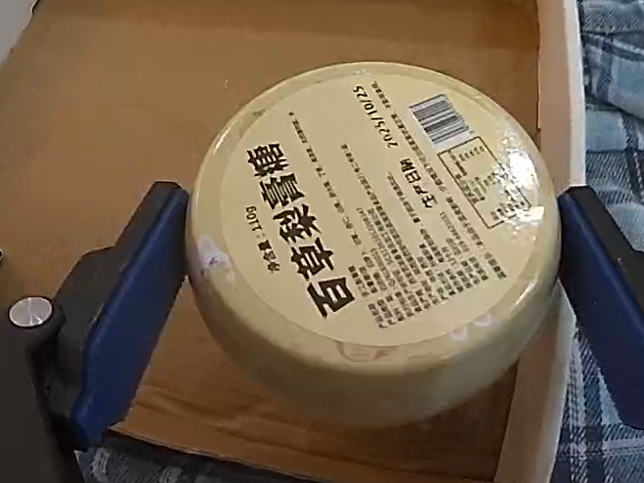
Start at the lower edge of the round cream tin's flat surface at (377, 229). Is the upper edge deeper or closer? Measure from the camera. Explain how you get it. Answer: Normal (right, down, forward): (-0.04, -0.41, -0.91)
Result: Deeper
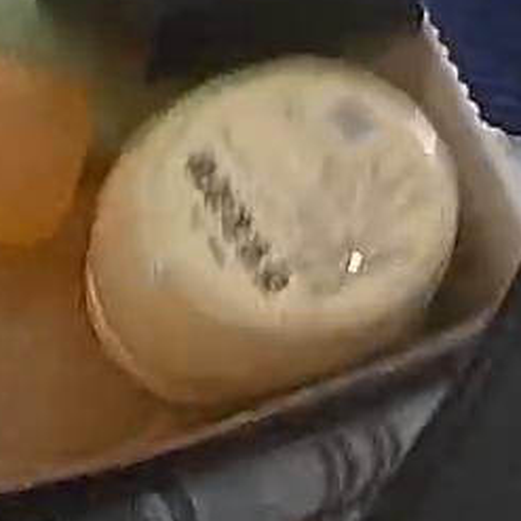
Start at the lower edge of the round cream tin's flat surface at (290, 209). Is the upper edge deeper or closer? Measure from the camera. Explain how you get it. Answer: Normal (right, down, forward): (0.26, -0.40, -0.88)
Result: Deeper
